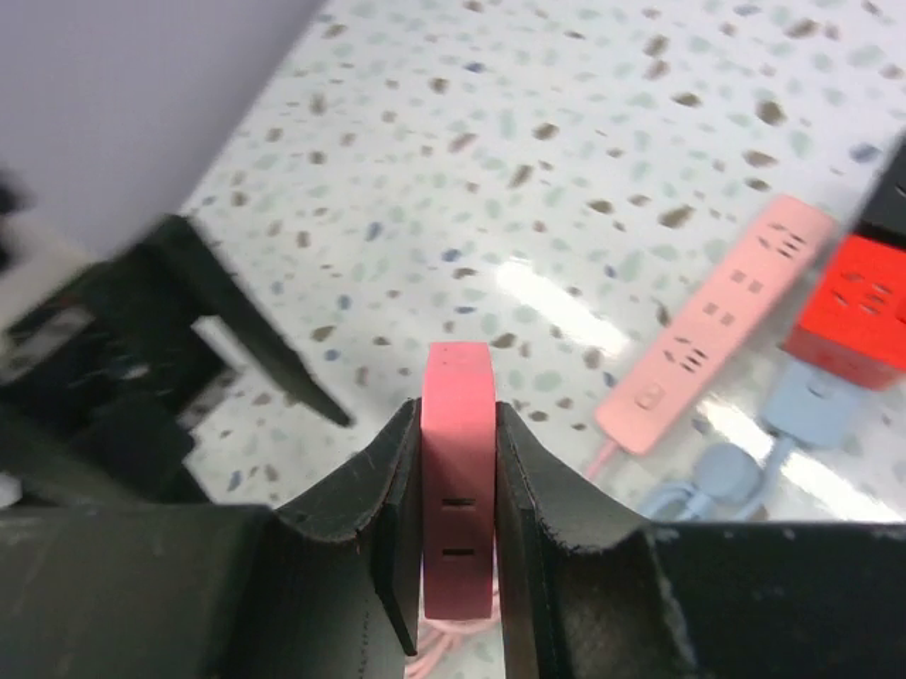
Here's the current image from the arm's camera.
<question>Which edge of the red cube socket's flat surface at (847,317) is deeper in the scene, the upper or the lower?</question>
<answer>upper</answer>
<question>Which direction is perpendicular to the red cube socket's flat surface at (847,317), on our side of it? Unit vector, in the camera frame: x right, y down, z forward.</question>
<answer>x=-0.40, y=-0.25, z=-0.88</answer>
